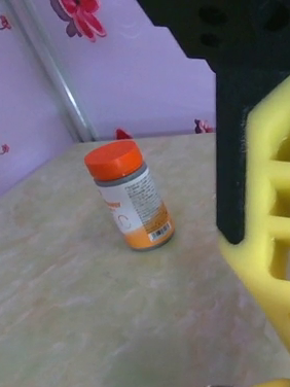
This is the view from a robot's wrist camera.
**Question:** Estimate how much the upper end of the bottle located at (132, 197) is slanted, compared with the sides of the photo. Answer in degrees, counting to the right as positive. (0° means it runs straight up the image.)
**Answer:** -25

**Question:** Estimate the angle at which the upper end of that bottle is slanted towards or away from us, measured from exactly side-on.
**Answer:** towards by 23°

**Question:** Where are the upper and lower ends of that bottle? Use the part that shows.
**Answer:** (108, 143) and (156, 247)

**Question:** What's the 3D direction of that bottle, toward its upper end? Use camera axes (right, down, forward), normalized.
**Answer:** (-0.34, -0.86, -0.39)

